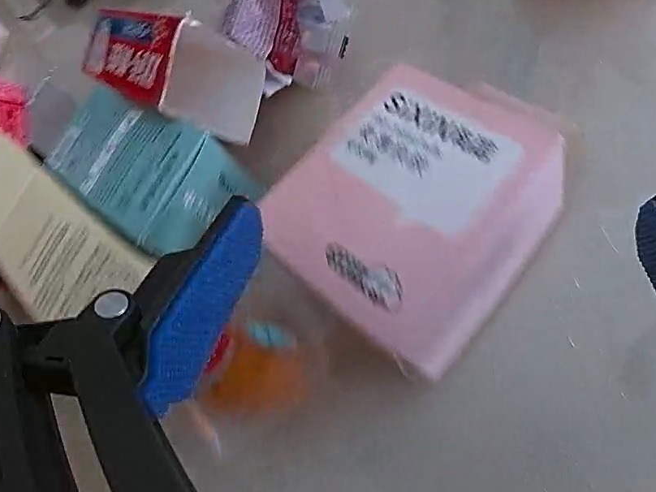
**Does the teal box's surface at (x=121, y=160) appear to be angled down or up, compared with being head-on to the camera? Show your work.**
Normal (right, down, forward): (-0.35, -0.37, -0.86)
Result: Up

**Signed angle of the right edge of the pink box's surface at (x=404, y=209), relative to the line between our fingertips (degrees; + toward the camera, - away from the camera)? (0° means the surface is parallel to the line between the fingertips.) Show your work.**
Normal (right, down, forward): (-0.35, -0.38, -0.86)
Line between the fingertips: (0.97, 0.05, -0.24)
Result: 9

